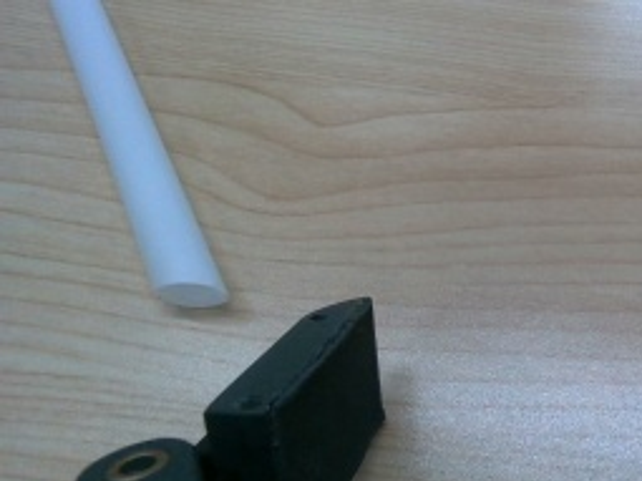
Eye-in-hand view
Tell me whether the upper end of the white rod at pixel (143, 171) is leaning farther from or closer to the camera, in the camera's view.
Farther.
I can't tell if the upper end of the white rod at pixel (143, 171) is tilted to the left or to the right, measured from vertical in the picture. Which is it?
Left.
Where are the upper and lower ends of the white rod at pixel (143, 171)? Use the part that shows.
(73, 0) and (199, 310)
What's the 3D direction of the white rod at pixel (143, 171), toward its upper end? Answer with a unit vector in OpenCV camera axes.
x=-0.35, y=-0.67, z=0.65
